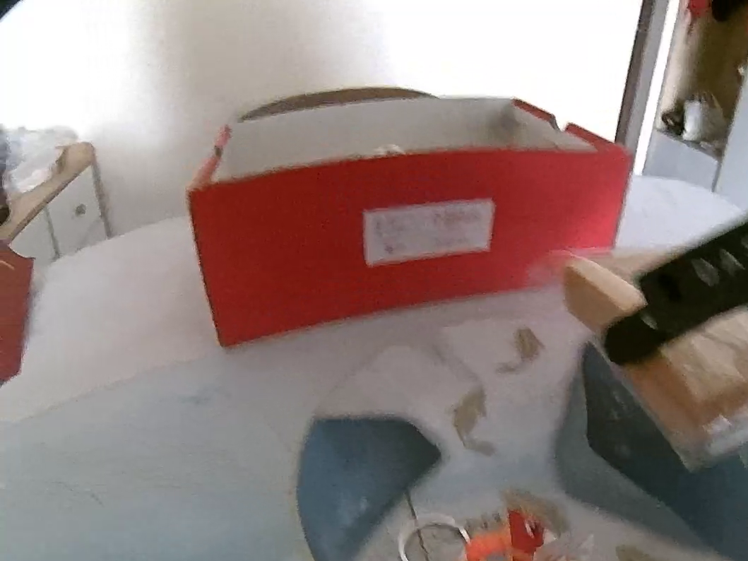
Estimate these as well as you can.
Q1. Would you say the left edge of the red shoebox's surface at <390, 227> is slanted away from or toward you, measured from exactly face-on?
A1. toward

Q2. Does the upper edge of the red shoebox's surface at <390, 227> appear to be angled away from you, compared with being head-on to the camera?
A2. nope

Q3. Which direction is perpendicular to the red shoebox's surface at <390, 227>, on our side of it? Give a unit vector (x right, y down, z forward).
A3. (0.18, 0.50, -0.85)

